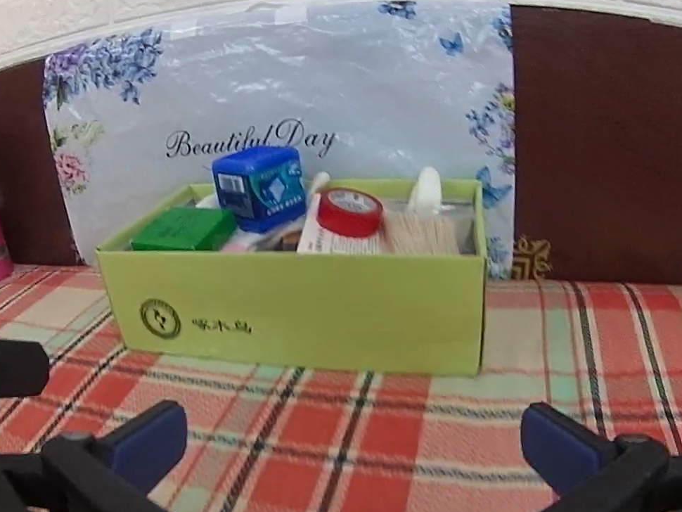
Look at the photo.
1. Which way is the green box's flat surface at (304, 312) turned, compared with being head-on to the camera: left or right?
left
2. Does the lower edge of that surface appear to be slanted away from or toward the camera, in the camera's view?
away from the camera
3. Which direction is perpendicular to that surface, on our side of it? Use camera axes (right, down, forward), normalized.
[-0.22, 0.45, -0.87]
